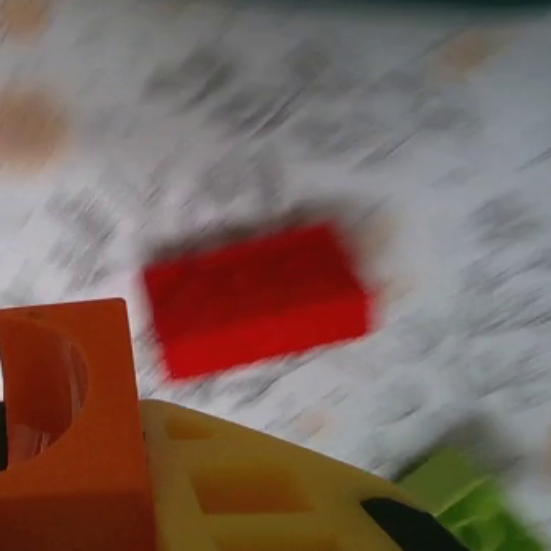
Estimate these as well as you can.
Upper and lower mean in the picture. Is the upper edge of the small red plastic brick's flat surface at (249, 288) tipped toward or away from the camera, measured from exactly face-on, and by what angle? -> 41° away
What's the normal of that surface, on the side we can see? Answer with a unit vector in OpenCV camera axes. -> (-0.08, -0.67, -0.74)
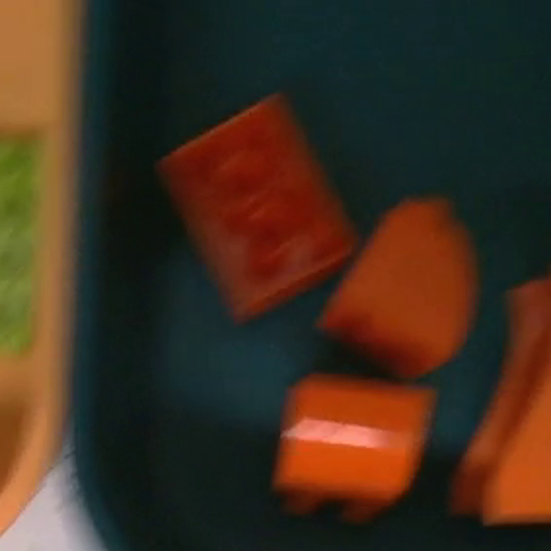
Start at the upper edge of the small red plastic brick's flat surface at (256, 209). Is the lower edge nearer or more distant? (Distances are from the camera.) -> nearer
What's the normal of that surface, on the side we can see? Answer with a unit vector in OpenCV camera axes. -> (0.05, -0.16, -0.99)
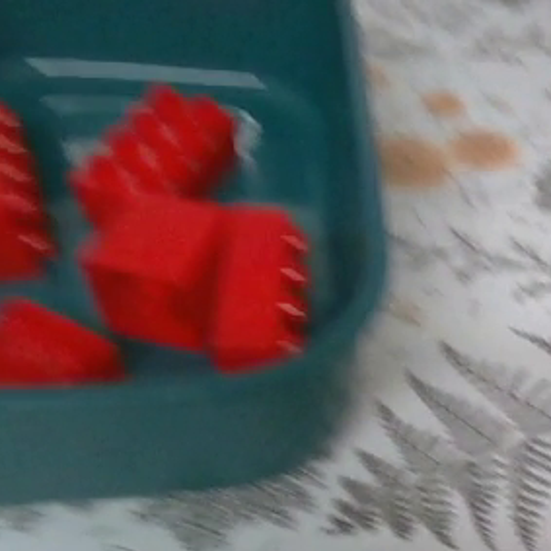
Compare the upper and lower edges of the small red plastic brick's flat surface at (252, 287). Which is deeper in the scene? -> upper
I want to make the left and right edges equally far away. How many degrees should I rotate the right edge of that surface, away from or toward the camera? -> turn it 6° away from the camera
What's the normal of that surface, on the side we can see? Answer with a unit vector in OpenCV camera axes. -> (-0.06, -0.72, -0.69)
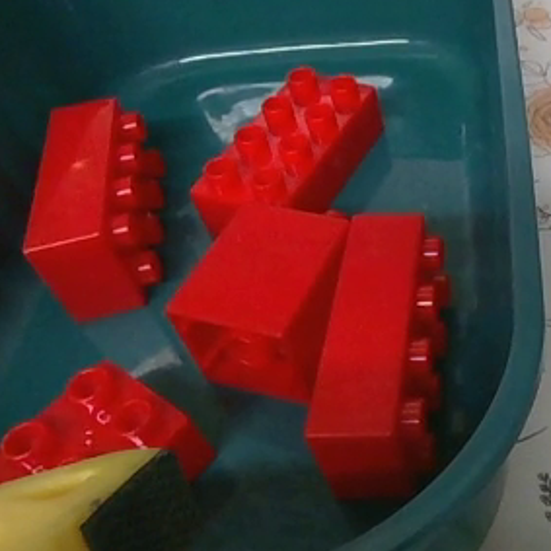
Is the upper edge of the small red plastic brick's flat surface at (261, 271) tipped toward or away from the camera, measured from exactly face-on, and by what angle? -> 39° away
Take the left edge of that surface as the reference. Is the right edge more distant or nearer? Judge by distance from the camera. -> nearer
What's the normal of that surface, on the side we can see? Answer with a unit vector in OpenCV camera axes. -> (-0.24, -0.61, -0.76)
